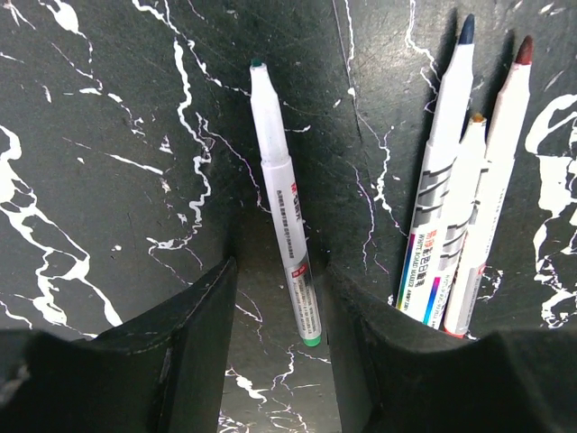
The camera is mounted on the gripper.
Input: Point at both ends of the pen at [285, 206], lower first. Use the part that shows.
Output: [311, 346] and [257, 62]
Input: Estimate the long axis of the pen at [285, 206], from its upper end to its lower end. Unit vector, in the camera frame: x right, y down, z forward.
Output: [0.15, 0.82, 0.56]
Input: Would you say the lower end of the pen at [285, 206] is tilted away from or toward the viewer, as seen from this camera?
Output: away
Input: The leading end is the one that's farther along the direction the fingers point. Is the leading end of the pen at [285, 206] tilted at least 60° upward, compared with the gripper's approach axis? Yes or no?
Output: yes
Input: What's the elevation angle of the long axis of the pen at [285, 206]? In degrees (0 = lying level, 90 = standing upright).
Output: 3°
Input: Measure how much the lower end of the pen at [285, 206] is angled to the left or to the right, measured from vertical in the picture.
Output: right by 11°
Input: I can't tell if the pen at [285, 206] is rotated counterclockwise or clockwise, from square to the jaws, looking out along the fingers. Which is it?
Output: CCW
